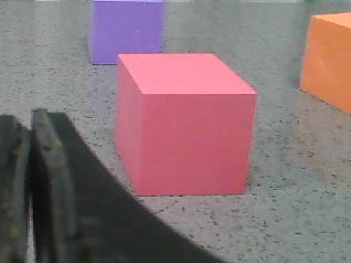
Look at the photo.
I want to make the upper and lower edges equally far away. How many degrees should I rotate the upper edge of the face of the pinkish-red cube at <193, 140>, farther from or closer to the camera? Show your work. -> Normal (right, down, forward): (0.25, 0.48, -0.84)
Result: turn it 31 degrees farther from the camera
